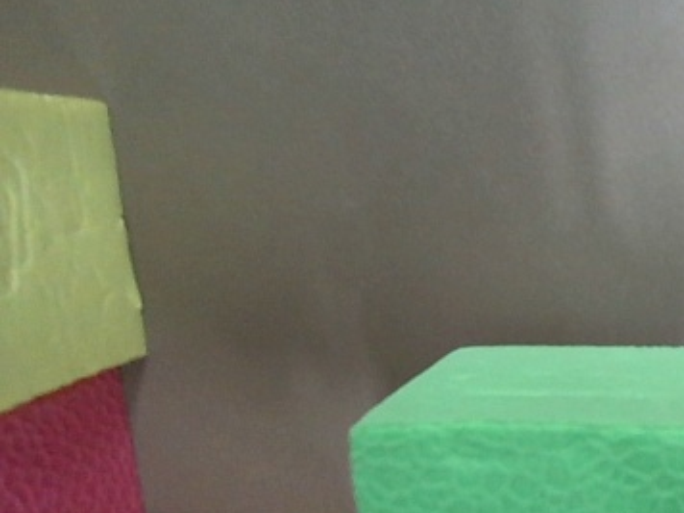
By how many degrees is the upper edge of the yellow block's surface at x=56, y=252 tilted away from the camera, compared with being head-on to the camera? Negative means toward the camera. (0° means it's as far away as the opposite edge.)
8
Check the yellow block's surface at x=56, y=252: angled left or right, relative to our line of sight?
right
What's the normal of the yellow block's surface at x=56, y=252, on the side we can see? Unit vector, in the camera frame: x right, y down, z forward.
x=0.93, y=-0.08, z=-0.36
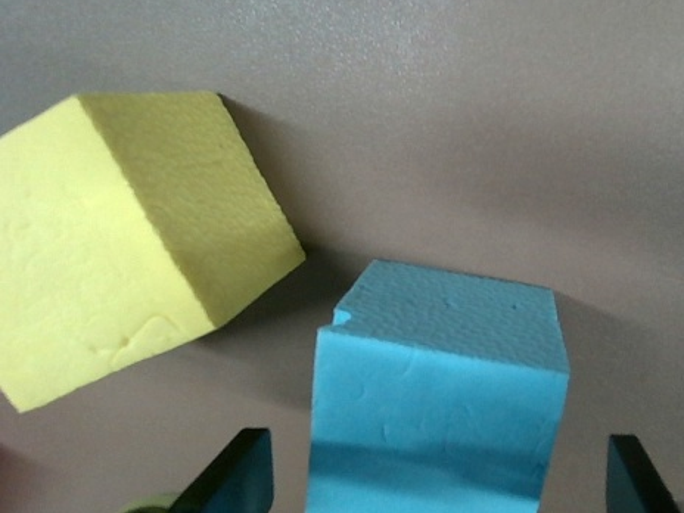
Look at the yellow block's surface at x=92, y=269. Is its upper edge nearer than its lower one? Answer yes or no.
yes
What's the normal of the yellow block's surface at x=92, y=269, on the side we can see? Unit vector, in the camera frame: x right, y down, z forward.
x=-0.29, y=0.27, z=-0.92
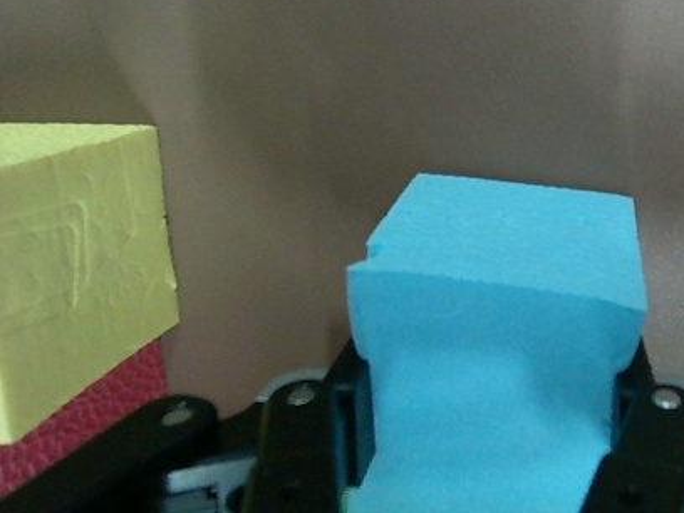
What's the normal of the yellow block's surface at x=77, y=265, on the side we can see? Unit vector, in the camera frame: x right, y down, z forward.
x=0.92, y=0.05, z=-0.39
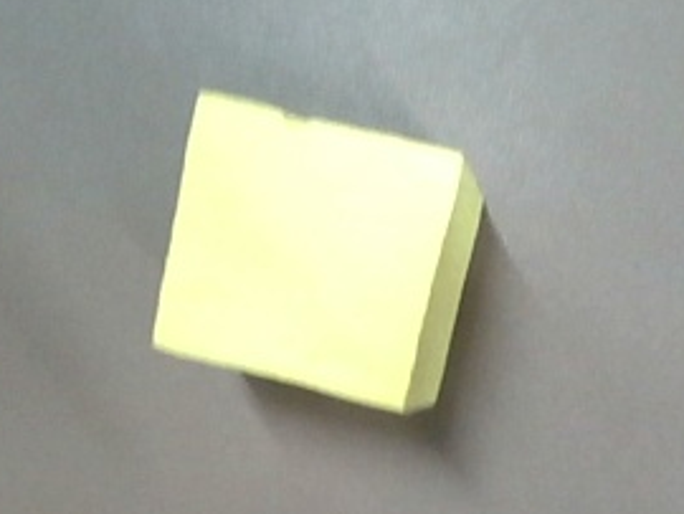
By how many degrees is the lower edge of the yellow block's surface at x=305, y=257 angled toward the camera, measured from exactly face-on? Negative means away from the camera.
7
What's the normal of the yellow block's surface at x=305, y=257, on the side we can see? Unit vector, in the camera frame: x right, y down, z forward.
x=-0.19, y=-0.11, z=-0.97
